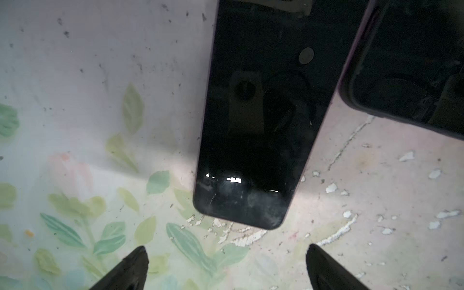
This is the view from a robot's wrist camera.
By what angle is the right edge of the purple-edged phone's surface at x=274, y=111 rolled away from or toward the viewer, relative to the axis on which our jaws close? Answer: 5 degrees toward
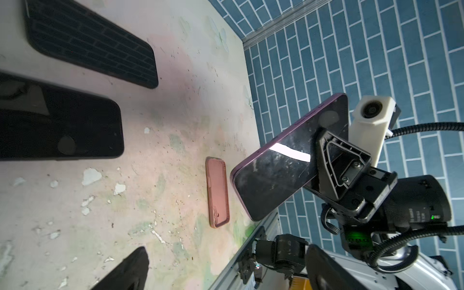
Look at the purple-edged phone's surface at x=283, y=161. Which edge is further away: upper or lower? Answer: lower
